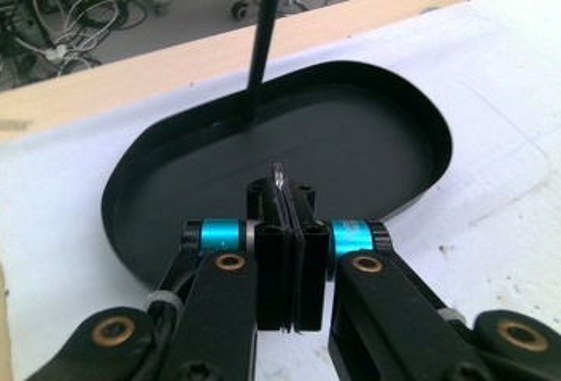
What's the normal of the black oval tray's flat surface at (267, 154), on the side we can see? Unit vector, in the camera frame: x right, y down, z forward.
(0.17, -0.49, -0.85)
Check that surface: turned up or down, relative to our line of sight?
up
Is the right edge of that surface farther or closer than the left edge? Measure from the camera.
farther
